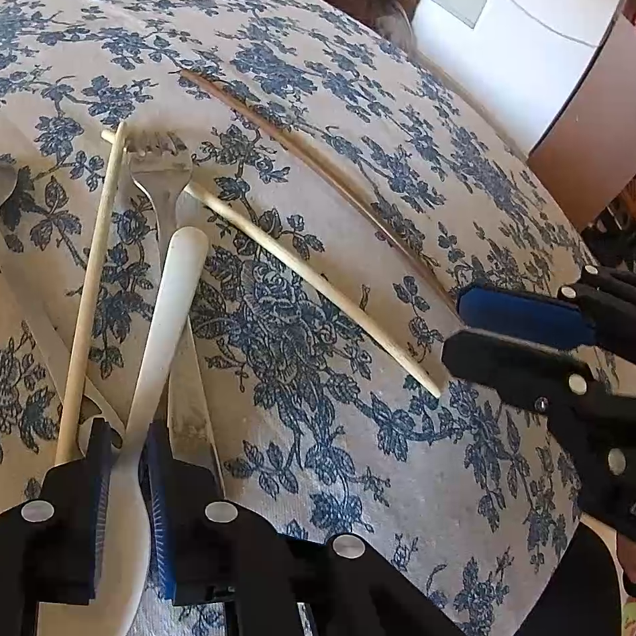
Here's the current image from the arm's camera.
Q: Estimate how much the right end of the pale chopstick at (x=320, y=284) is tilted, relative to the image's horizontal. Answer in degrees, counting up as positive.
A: -40
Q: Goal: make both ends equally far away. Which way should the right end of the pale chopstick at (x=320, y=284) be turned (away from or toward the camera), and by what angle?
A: turn it 1° toward the camera
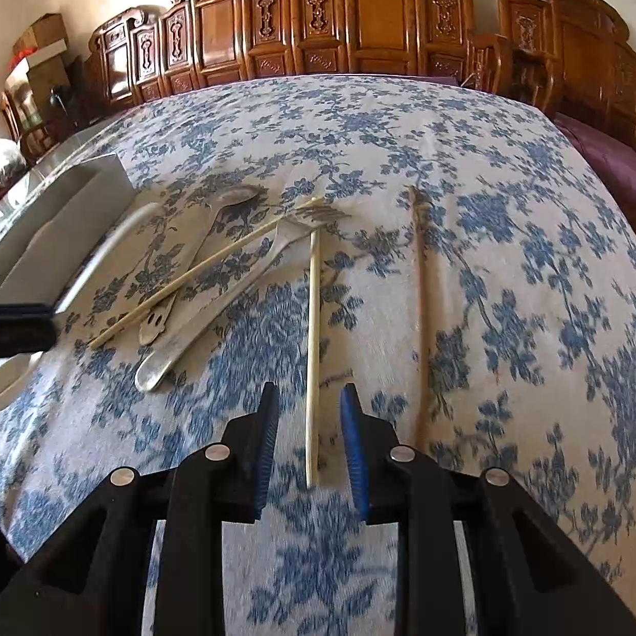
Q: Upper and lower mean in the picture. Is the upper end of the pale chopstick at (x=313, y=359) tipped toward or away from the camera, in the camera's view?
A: away
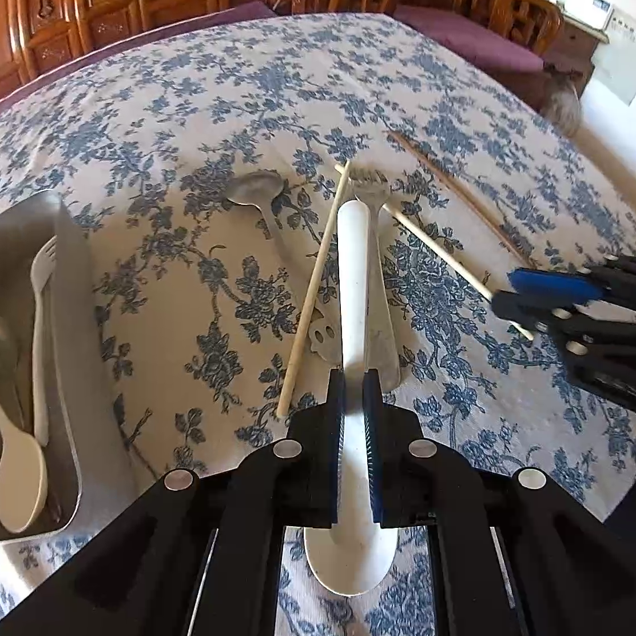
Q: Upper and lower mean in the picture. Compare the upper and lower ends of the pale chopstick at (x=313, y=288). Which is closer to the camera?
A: lower
